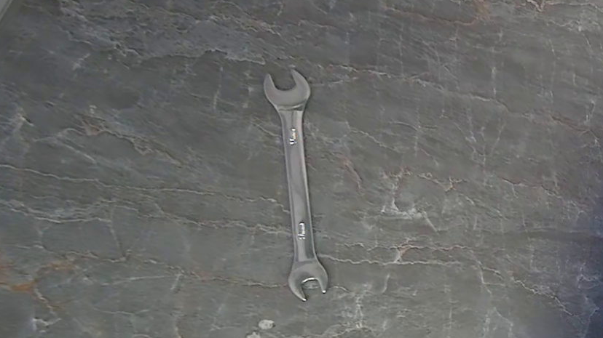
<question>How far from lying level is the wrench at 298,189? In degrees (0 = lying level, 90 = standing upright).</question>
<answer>0°</answer>
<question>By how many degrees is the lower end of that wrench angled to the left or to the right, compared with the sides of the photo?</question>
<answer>to the right by 6°</answer>
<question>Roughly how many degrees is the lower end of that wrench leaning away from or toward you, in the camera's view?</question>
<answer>toward me by 20°</answer>
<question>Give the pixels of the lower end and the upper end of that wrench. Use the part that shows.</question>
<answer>309,300 and 286,69</answer>
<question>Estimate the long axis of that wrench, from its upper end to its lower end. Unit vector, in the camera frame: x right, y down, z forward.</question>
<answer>[0.04, 0.93, -0.36]</answer>
